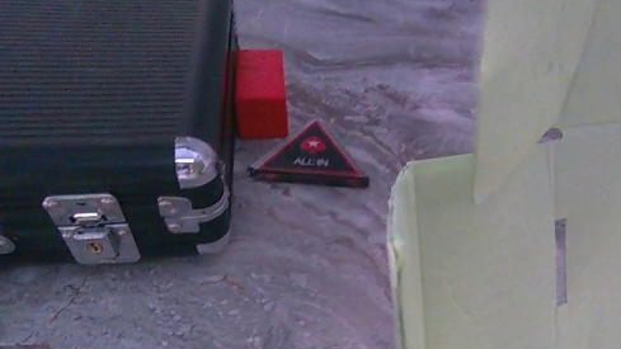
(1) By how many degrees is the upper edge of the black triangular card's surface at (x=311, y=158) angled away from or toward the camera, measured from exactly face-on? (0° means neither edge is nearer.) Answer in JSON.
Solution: {"direction": "away", "degrees": 51}
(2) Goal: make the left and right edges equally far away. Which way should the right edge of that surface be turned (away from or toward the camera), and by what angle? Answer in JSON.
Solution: {"turn": "none", "degrees": 0}
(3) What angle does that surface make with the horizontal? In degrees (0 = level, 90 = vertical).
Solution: 0 degrees.
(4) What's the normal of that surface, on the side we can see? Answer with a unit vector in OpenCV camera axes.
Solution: [-0.01, -0.76, -0.65]
